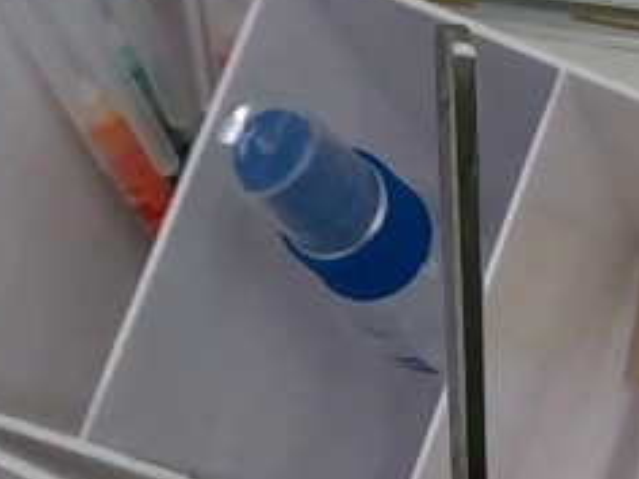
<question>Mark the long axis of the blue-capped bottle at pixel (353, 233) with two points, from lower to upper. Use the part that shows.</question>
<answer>(453, 358) and (247, 101)</answer>
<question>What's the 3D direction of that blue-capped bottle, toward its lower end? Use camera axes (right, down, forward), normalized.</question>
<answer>[0.45, 0.53, 0.72]</answer>
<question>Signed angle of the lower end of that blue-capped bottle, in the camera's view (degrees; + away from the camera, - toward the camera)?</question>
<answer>48</answer>
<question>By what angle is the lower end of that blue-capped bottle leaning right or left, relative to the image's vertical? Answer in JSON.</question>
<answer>{"direction": "right", "degrees": 39}</answer>
